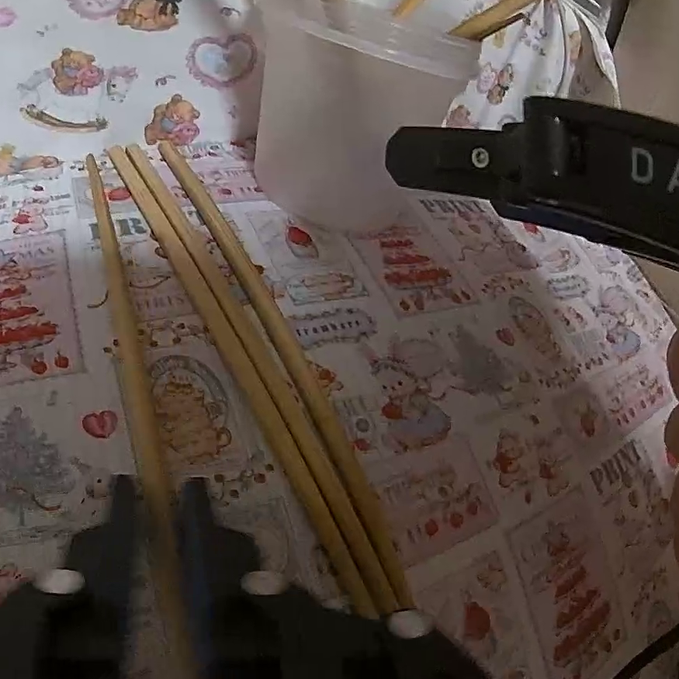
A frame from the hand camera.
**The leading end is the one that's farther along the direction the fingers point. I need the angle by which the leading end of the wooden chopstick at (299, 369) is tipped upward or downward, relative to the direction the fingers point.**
42 deg upward

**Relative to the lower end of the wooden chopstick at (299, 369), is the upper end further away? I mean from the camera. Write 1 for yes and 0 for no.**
1

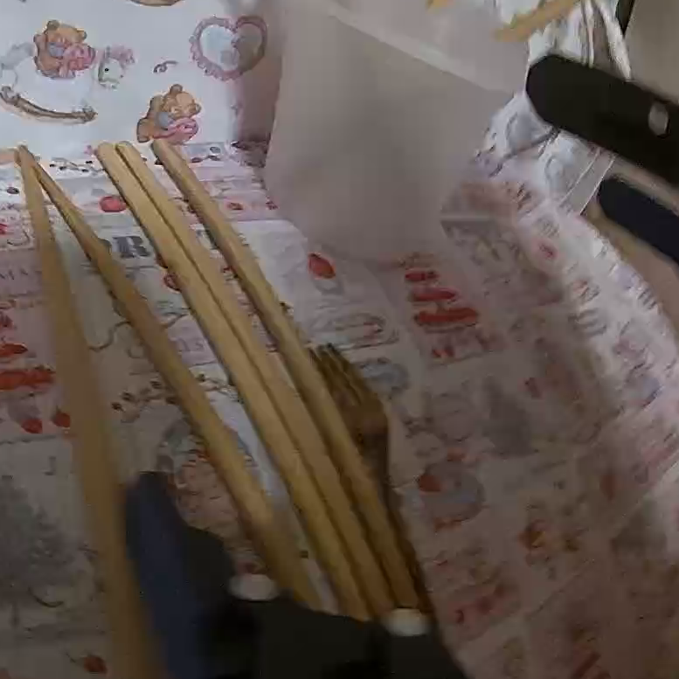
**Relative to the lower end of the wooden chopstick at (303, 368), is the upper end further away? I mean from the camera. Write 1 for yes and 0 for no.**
1

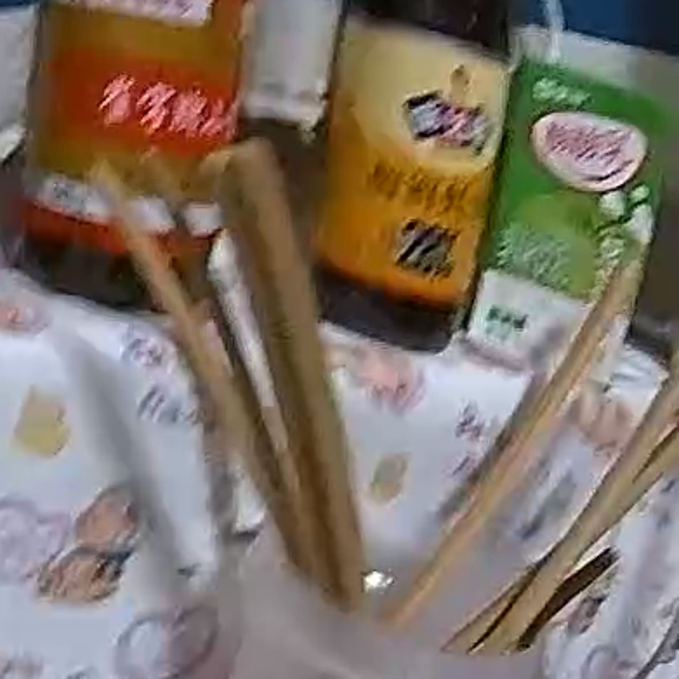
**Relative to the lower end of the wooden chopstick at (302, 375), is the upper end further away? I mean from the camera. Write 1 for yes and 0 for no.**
0

